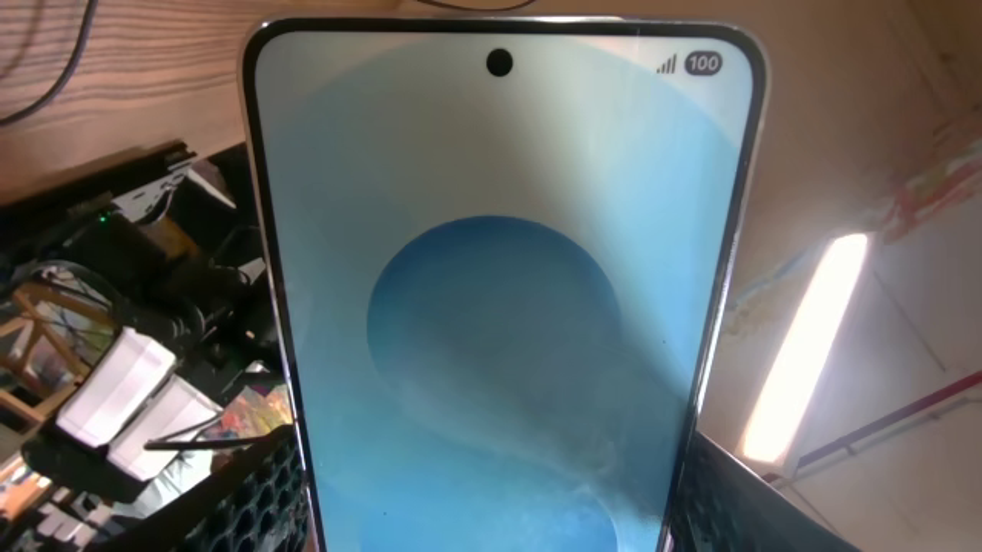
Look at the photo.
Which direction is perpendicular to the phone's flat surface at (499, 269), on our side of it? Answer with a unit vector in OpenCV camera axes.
[-0.02, 0.37, -0.93]
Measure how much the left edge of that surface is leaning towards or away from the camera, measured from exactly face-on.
0 degrees
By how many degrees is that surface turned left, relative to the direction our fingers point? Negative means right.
1
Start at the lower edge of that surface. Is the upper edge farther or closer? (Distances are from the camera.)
closer
